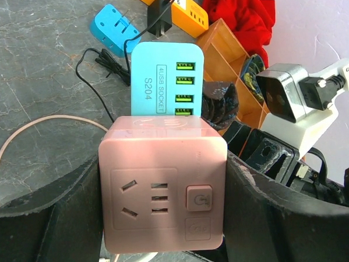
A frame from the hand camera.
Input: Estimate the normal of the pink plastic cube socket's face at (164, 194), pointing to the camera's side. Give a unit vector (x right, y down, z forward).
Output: (0.07, 0.25, -0.97)
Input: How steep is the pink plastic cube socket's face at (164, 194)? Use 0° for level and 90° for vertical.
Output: 49°
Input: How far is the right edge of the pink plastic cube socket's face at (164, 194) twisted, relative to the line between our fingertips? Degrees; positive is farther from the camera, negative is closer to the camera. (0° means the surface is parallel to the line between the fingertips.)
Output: 2
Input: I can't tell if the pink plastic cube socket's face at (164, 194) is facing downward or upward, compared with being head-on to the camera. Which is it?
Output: down
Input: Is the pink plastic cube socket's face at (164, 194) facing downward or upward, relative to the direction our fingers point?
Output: up
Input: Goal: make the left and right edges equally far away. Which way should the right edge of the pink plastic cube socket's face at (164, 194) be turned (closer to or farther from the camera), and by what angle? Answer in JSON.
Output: {"turn": "closer", "degrees": 2}
